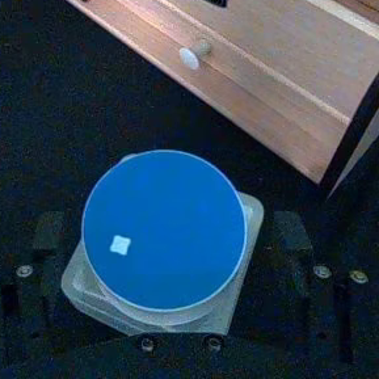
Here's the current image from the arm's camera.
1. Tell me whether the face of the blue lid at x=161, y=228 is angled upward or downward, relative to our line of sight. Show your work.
Normal (right, down, forward): (-0.01, -0.36, -0.93)
Result: up
